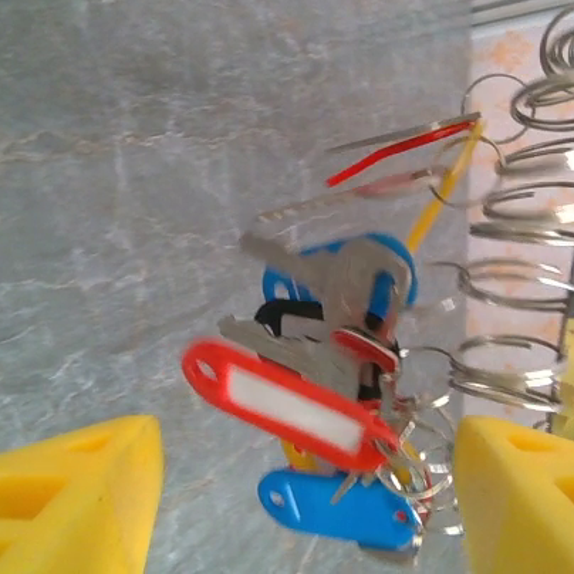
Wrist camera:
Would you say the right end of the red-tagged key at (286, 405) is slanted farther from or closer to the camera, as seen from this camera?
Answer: farther from the camera
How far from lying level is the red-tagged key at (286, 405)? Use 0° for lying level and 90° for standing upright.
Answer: 42°
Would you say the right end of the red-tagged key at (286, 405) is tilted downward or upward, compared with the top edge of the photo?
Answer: downward
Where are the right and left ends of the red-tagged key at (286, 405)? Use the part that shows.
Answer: (392, 456) and (184, 355)
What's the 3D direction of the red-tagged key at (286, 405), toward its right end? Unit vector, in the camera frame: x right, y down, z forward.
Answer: (0.88, 0.45, 0.11)
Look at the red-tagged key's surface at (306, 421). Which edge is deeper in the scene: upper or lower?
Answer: the lower edge
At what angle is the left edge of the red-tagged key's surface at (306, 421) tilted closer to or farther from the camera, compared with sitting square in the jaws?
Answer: 2° closer to the camera
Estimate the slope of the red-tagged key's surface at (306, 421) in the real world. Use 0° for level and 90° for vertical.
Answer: 56°
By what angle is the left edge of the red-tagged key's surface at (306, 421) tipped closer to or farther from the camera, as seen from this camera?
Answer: 2° closer to the camera
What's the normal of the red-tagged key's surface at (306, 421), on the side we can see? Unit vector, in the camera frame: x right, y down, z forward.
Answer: (-0.01, 0.28, -0.96)
